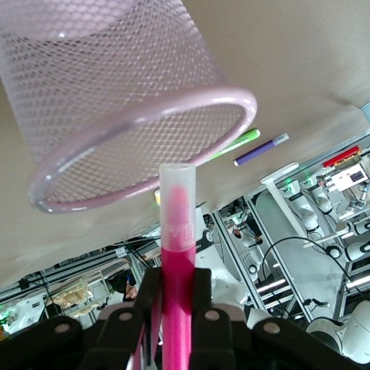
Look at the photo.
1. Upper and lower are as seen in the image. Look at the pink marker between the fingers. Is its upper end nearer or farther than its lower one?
Nearer.
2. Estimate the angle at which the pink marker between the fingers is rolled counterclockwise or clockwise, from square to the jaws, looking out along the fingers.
Clockwise by 2°.
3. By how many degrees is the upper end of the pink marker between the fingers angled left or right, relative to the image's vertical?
0°.
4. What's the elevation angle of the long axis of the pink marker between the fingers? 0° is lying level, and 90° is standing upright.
56°.
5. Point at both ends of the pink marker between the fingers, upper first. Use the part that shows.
x=178, y=163 and x=177, y=369
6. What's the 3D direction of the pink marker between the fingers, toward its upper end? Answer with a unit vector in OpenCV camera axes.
[0.01, -0.98, -0.21]
